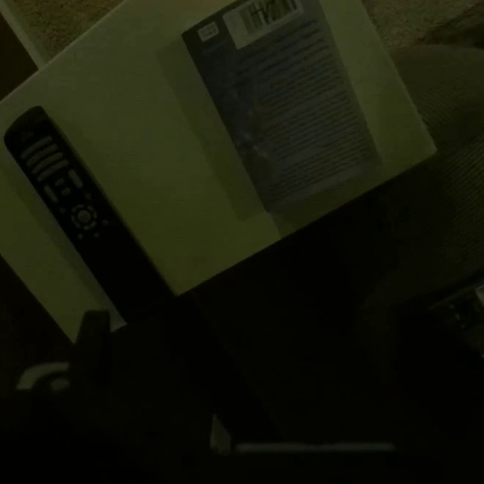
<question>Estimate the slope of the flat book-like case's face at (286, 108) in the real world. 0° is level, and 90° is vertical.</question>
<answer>2 degrees</answer>
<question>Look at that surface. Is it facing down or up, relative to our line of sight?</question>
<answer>down</answer>
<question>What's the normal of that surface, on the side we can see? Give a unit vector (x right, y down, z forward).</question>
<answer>[-0.03, 0.38, -0.92]</answer>
